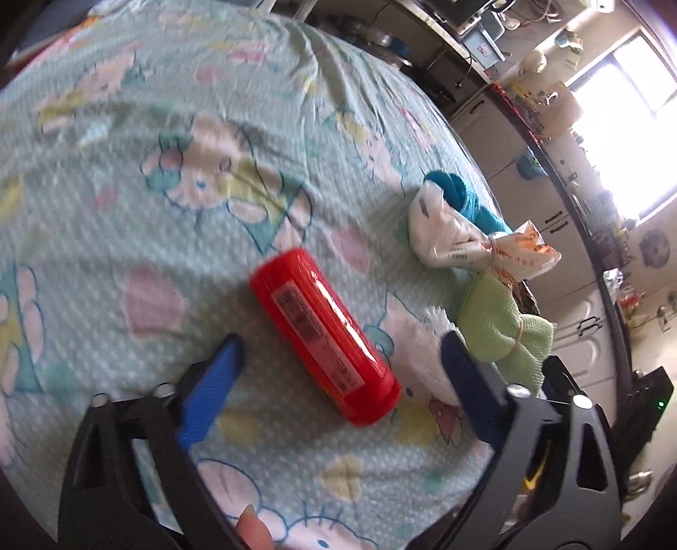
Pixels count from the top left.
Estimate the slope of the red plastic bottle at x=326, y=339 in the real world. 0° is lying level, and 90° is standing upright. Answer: 2 deg
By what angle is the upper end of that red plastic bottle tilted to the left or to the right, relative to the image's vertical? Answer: 37 deg to the left
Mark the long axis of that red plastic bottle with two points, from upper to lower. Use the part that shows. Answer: x=271, y=260 and x=385, y=414
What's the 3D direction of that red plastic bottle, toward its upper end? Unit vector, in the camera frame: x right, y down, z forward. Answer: [-0.58, -0.81, 0.04]
